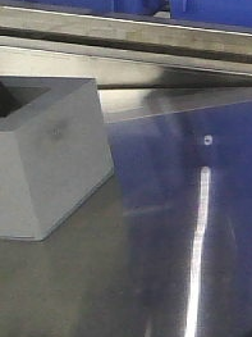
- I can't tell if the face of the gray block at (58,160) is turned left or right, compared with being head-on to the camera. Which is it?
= right
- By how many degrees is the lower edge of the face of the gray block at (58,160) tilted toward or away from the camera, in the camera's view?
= 0 degrees
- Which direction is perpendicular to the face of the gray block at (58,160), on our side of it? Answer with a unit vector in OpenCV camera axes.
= x=0.88, y=0.00, z=-0.47
